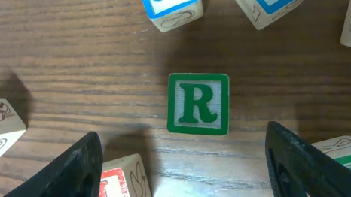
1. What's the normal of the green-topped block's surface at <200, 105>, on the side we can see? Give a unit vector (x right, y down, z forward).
(-0.16, 0.00, -0.99)
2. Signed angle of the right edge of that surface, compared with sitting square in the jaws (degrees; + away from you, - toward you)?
-9
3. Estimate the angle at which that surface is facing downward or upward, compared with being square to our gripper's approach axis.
up by 33 degrees
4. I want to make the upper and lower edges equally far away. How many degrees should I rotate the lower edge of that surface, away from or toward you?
turn it toward me by 2 degrees
